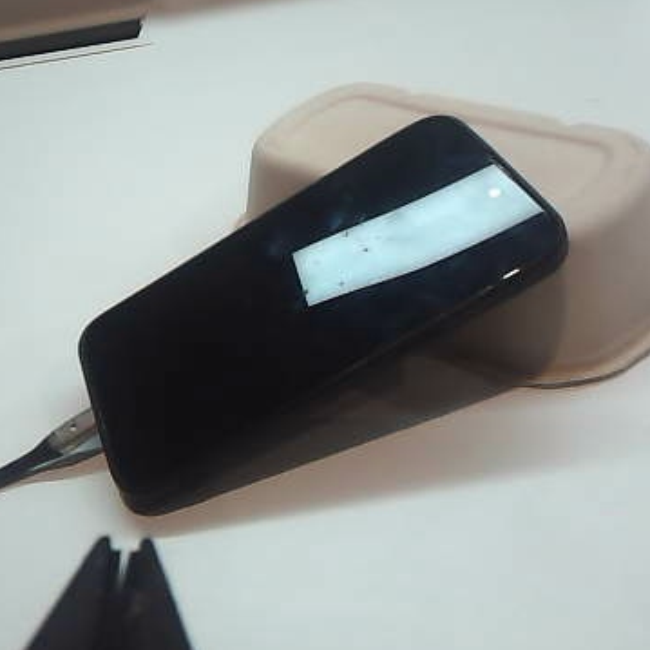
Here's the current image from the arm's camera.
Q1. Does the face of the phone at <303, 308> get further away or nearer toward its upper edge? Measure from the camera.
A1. further away

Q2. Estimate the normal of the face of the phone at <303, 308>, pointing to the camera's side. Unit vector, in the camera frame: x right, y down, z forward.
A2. x=-0.31, y=-0.48, z=-0.82

